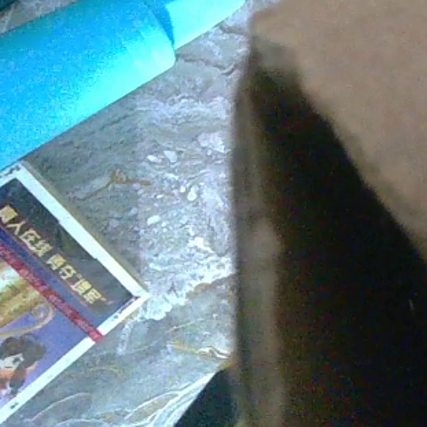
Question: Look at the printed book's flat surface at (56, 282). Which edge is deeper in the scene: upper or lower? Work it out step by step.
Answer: Normal (right, down, forward): x=0.27, y=0.17, z=-0.95
Result: the lower edge

